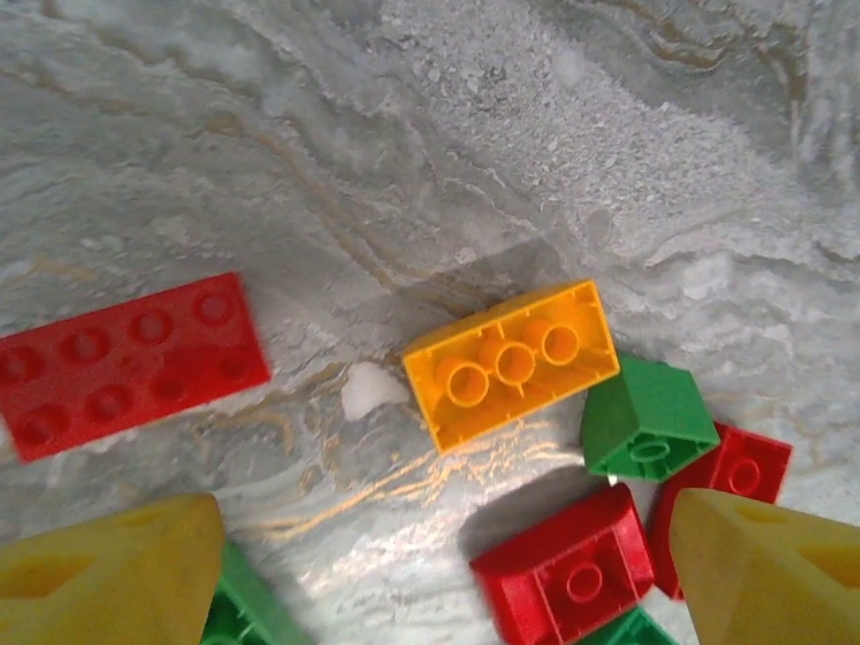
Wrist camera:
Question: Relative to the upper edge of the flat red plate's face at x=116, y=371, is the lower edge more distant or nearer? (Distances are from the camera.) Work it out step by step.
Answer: Normal (right, down, forward): x=0.25, y=0.11, z=-0.96
Result: More distant

